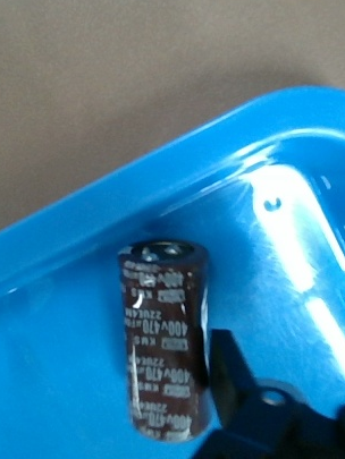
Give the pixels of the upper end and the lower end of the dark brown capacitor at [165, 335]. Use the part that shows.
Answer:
[162, 241] and [170, 441]
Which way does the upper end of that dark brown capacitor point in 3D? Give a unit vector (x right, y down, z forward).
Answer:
[-0.03, -0.97, -0.24]
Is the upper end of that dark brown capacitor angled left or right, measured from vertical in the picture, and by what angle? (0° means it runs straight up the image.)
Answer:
left by 2°
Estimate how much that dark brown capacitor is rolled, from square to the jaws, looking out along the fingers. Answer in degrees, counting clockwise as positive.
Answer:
-2
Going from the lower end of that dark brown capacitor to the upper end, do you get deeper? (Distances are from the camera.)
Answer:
no
